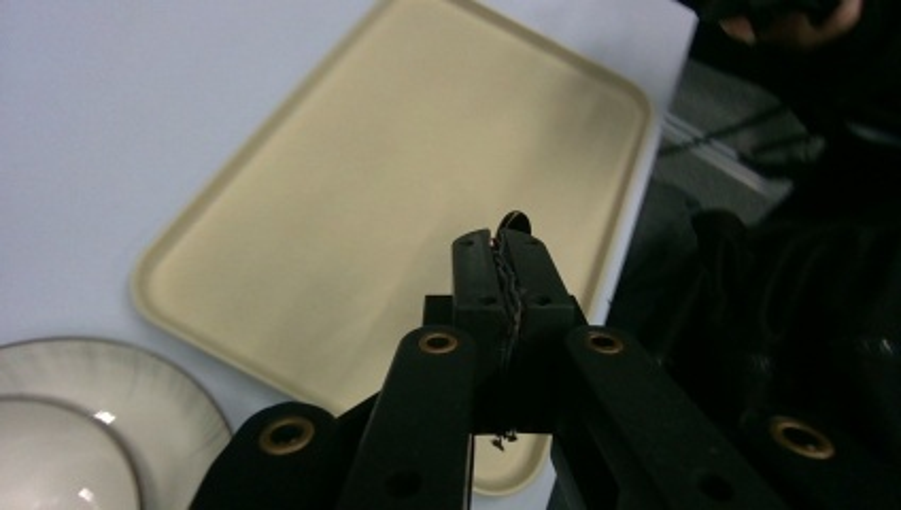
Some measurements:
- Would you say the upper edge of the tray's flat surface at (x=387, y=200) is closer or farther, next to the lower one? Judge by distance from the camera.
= Farther
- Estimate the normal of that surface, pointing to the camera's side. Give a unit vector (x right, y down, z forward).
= [0.22, -0.42, -0.88]
